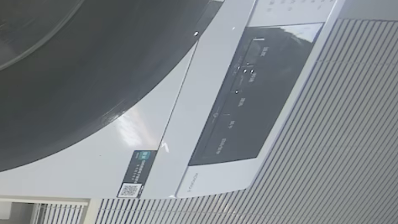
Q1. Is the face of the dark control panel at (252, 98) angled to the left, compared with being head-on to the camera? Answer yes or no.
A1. No.

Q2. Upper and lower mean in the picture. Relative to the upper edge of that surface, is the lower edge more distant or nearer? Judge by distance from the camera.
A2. More distant.

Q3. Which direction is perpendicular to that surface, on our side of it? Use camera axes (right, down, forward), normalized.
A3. x=0.53, y=0.53, z=-0.67

